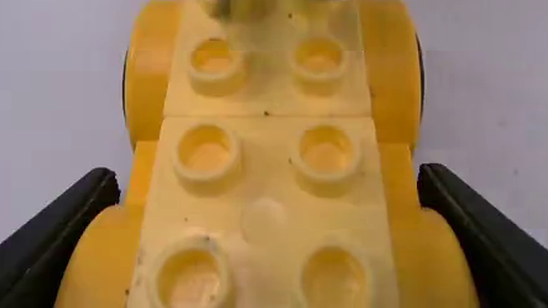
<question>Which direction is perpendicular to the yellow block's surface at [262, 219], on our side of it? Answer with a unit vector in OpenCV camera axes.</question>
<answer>[-0.02, -0.45, -0.89]</answer>
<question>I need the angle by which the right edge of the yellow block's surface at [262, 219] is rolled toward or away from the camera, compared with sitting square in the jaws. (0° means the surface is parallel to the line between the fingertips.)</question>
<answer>Toward by 1 degree</answer>
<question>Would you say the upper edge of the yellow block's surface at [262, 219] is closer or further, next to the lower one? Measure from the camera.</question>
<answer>Further</answer>
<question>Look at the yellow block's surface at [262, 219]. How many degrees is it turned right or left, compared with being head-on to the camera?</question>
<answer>Left by 2 degrees</answer>
